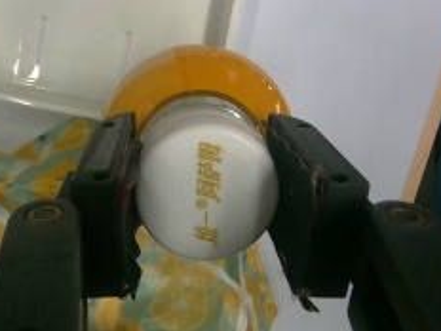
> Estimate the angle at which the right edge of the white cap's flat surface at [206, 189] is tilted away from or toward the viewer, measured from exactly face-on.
5 deg away
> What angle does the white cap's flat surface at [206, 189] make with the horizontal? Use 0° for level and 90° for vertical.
2 deg
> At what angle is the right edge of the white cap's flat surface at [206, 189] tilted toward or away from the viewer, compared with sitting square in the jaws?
1 deg toward
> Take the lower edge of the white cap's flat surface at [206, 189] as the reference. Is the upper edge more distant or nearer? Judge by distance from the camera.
Nearer
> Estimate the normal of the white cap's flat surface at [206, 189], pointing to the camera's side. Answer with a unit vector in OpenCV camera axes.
[0.11, 0.27, -0.96]
